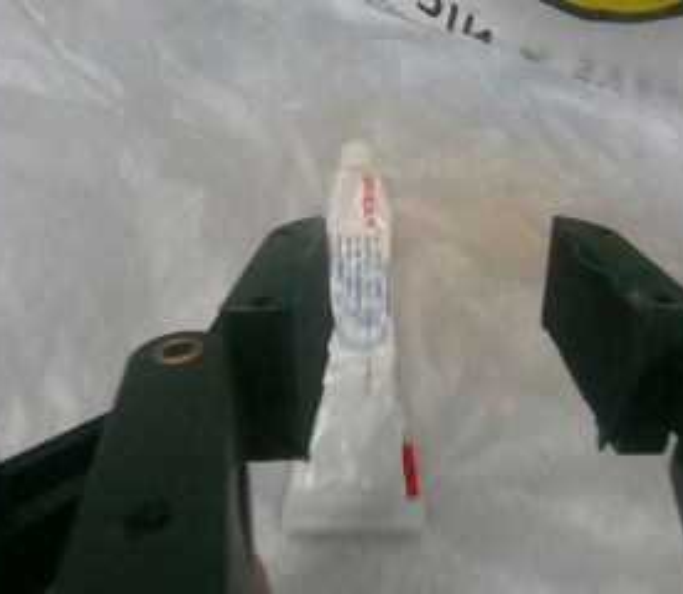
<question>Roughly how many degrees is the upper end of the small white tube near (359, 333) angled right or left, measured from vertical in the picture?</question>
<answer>1 deg left</answer>
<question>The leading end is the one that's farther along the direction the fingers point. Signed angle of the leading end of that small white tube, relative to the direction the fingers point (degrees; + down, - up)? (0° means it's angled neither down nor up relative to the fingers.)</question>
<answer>-42</answer>
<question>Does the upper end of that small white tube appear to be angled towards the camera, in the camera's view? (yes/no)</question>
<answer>no</answer>
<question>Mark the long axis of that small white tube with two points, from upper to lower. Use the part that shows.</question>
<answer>(356, 142) and (363, 532)</answer>
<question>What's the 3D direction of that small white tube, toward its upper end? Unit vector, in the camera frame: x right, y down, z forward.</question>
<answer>[0.00, -0.86, 0.51]</answer>
